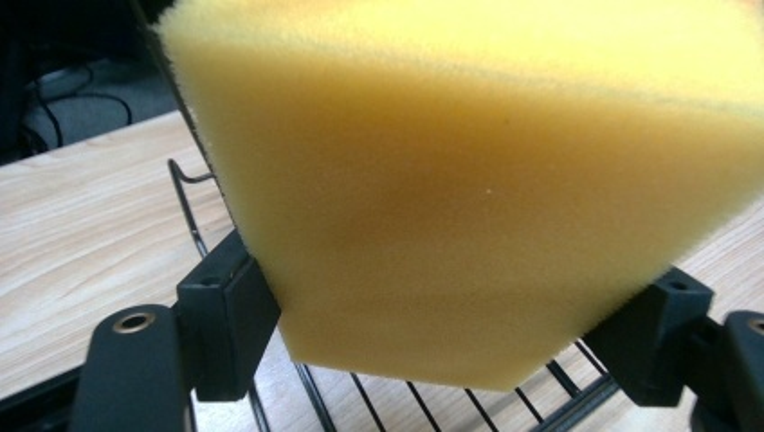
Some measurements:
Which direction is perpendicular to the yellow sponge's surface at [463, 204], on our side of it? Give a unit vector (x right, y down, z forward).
[-0.14, 0.78, -0.61]
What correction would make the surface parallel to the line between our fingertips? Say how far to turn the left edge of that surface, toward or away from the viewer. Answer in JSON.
{"turn": "toward", "degrees": 8}
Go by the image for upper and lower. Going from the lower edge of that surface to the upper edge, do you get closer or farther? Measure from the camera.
closer
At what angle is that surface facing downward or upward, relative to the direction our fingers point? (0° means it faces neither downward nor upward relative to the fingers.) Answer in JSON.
{"direction": "down", "degrees": 34}
